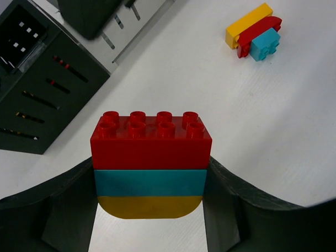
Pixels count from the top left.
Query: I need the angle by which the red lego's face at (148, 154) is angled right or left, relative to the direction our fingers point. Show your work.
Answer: Normal (right, down, forward): [0.09, 0.42, -0.90]
Fingers: [-0.03, -0.74, 0.67]
Result: Right by 3 degrees
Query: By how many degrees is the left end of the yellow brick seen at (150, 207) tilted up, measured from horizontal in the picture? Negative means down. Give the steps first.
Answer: Ends: left (97, 208); right (202, 206)
Result: -1
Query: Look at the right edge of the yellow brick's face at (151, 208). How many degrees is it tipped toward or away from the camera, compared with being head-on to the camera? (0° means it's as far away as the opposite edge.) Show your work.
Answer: Normal (right, down, forward): [0.08, 0.42, -0.91]
Result: Away by 2 degrees
